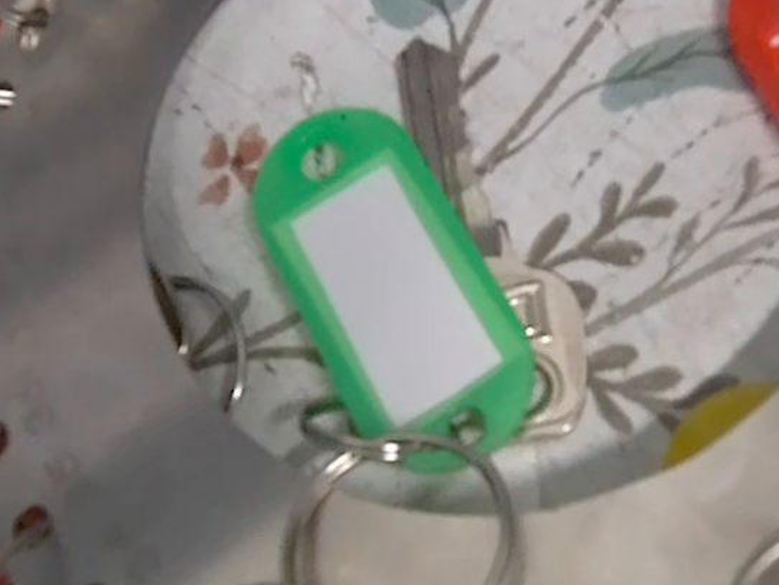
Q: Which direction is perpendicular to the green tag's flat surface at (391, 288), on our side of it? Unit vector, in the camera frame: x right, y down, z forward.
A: x=-0.24, y=-0.40, z=-0.88
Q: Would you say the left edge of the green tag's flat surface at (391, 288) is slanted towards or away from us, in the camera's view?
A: Away from us.
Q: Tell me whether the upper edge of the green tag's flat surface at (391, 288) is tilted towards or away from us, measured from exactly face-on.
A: Away from us.
